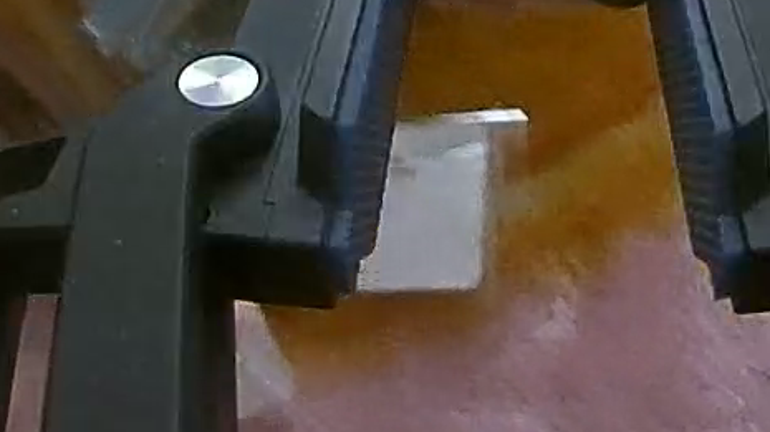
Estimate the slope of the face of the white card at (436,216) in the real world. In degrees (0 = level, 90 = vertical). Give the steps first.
Normal (right, down, forward): (-0.36, -0.24, -0.90)
Up: (-0.40, -0.31, -0.86)
Result: 5°

